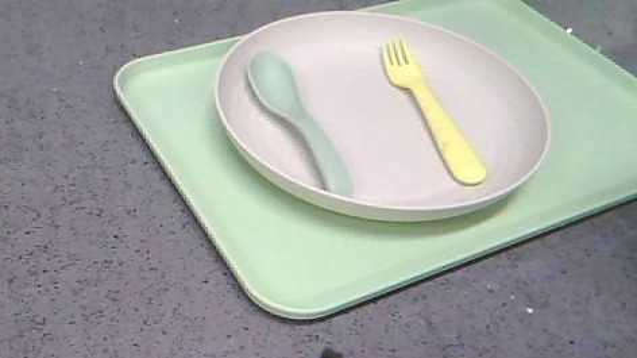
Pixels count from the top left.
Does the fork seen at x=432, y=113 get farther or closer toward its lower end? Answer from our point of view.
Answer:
closer
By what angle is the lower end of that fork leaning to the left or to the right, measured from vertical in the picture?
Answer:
32 degrees right
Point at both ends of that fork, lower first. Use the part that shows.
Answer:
x=477, y=183 and x=387, y=42
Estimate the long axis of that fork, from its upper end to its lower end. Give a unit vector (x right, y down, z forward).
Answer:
x=0.27, y=0.64, z=-0.72
